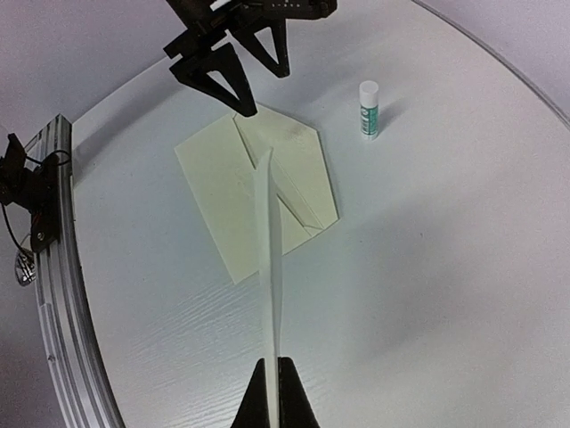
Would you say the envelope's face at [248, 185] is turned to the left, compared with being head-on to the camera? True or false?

True

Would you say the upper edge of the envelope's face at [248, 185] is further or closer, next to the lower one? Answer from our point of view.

Further

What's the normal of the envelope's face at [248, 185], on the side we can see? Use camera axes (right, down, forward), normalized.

[-0.21, -0.38, -0.90]

